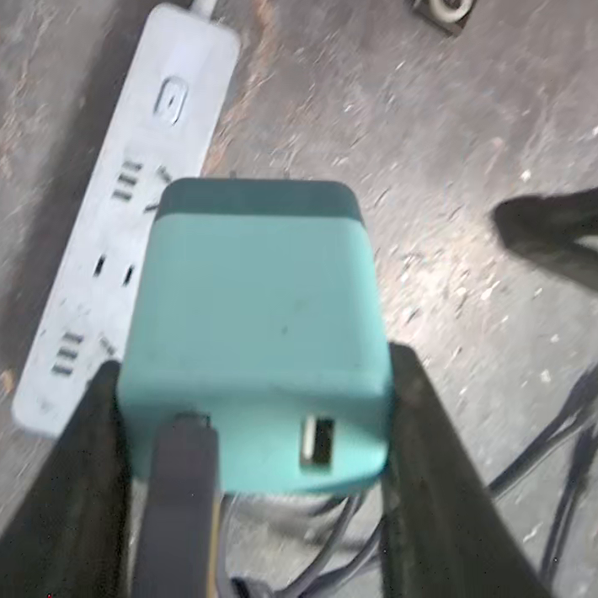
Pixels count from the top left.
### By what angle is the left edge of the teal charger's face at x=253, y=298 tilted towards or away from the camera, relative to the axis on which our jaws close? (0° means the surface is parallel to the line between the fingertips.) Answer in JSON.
{"direction": "away", "degrees": 1}

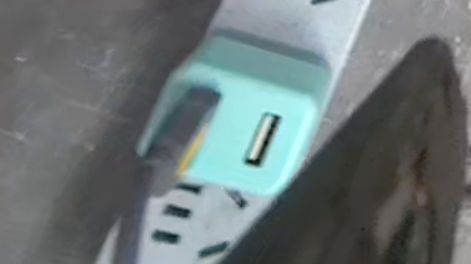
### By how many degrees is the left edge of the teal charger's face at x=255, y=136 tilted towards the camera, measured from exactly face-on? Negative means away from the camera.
-4

